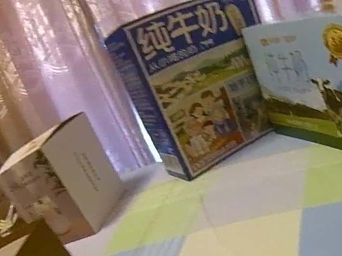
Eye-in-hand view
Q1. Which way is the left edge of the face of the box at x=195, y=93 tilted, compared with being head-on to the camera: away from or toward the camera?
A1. Toward the camera

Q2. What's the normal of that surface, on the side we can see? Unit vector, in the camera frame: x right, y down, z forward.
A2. [0.41, 0.05, -0.91]

